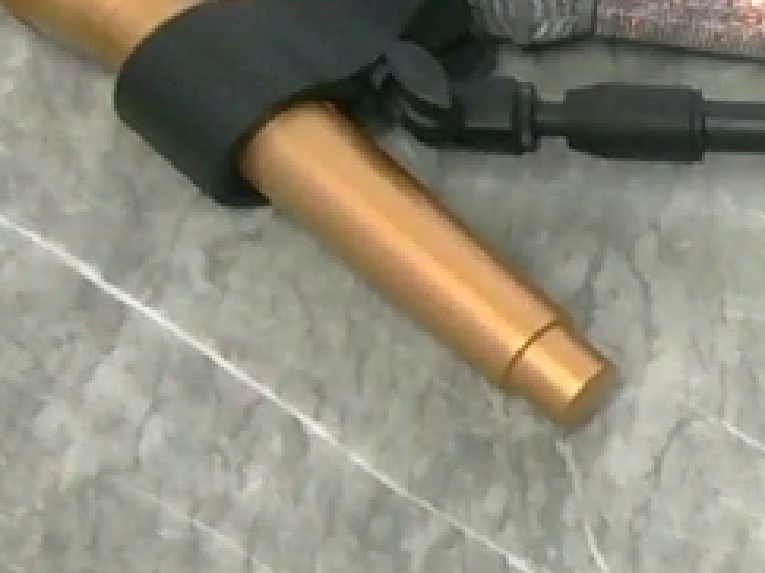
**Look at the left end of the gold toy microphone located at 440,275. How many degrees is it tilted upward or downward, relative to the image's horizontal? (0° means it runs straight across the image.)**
40 deg upward

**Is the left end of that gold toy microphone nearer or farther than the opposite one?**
Farther

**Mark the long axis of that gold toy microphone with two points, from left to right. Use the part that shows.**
261,127 and 598,407

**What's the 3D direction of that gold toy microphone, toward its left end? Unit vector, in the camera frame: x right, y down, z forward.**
(-0.67, -0.62, 0.41)

